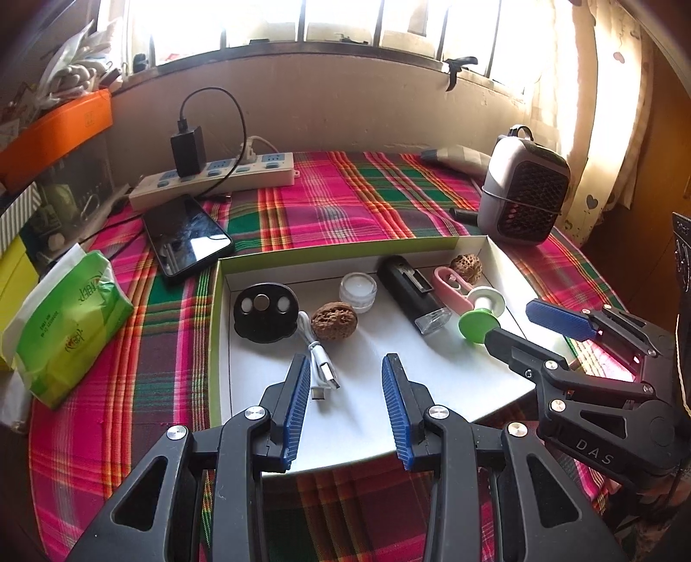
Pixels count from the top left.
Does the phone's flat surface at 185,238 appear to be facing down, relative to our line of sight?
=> no
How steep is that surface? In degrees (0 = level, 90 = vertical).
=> 1°
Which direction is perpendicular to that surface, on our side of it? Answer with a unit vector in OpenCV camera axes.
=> (0.09, -0.69, -0.72)
